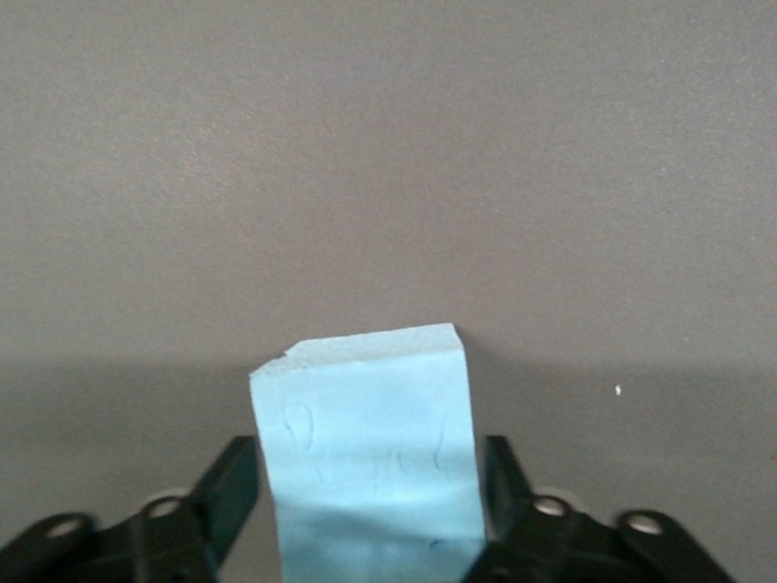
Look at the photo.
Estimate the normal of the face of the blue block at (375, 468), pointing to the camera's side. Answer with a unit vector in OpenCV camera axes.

x=-0.04, y=0.06, z=-1.00

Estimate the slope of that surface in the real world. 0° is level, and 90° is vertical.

1°

